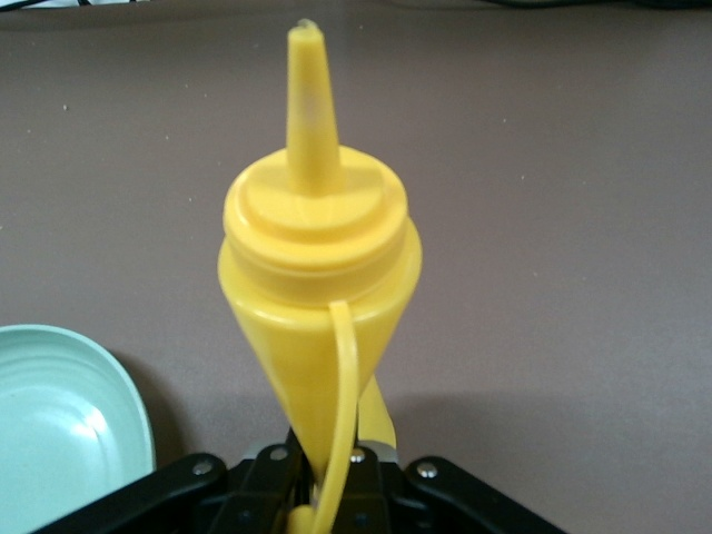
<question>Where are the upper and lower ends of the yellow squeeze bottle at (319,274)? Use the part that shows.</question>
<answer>(304,21) and (336,530)</answer>
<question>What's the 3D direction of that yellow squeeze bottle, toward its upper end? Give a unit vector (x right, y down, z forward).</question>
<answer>x=-0.04, y=-0.97, z=-0.22</answer>
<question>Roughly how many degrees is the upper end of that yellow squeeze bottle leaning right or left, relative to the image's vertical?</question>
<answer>4 degrees left</answer>
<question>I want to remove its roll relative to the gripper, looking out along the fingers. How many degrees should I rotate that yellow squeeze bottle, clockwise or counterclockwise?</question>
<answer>turn it 2 degrees clockwise</answer>
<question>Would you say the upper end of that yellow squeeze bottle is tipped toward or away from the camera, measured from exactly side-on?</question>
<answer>toward the camera</answer>
